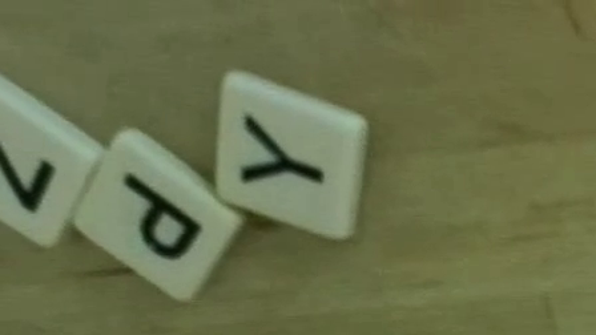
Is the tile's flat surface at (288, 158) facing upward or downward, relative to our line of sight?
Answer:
Downward
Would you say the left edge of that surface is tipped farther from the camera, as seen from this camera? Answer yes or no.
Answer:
Yes
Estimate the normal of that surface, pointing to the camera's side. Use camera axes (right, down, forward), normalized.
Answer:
(-0.45, 0.19, -0.87)
